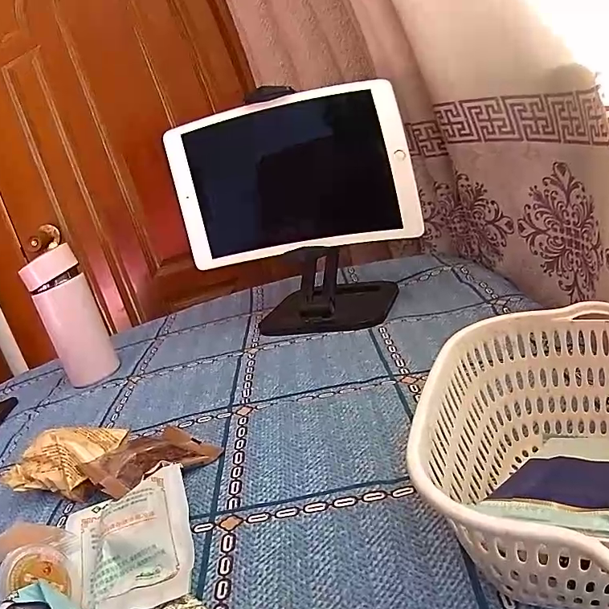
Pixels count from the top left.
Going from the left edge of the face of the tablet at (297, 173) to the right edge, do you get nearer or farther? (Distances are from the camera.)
nearer

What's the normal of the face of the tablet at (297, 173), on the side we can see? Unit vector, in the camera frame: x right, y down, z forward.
[-0.23, 0.16, -0.96]

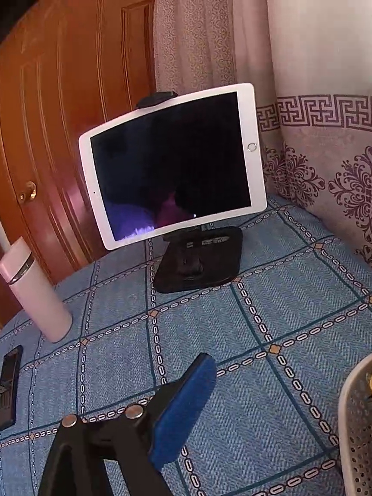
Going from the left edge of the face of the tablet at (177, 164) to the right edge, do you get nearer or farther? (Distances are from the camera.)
nearer

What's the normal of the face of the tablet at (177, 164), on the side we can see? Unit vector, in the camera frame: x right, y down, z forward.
[-0.16, 0.39, -0.91]

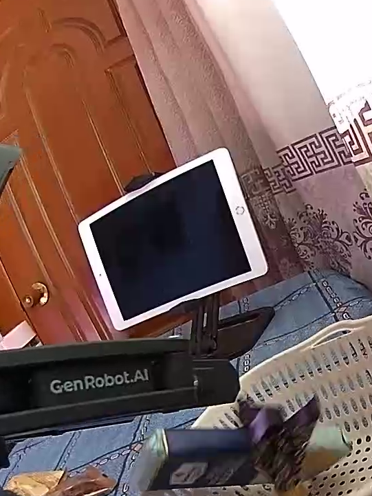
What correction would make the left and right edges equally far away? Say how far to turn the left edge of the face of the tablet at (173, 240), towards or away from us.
turn it towards us by 26 degrees

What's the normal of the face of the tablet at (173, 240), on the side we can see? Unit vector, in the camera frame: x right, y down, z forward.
[-0.41, 0.08, -0.91]

